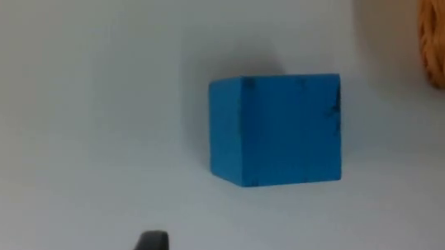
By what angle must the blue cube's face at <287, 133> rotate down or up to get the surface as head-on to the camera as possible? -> Turn it up by 1 deg.
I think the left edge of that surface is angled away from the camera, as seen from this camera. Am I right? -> No.
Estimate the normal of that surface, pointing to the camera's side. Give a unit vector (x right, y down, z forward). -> (0.30, 0.00, -0.95)
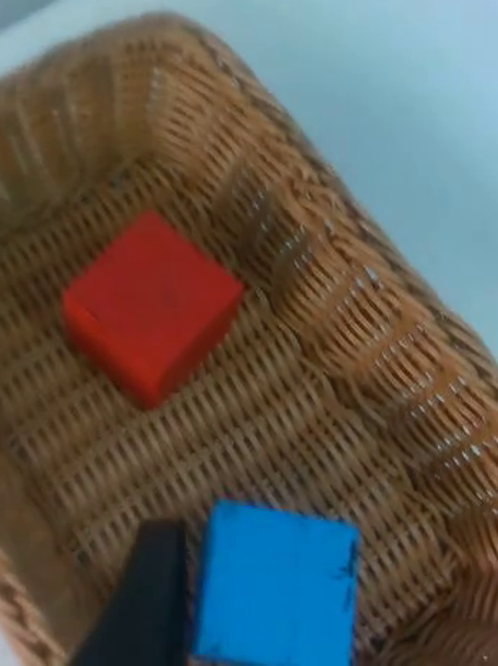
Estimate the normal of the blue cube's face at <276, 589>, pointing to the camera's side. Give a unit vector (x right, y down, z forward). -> (0.13, -0.35, -0.93)
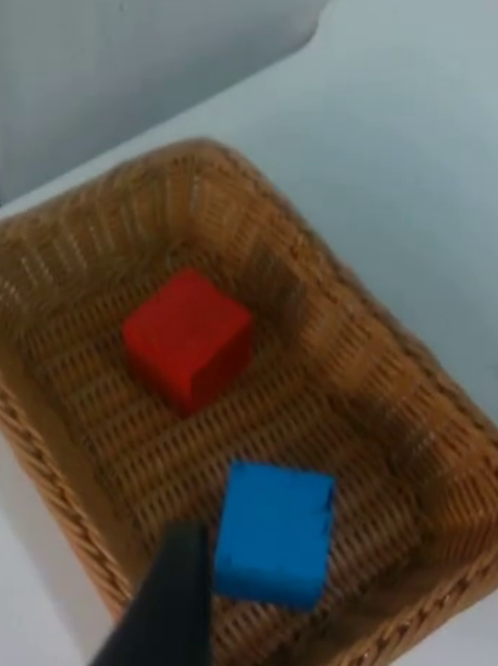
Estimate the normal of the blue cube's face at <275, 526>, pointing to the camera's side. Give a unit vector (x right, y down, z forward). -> (0.04, -0.53, -0.84)
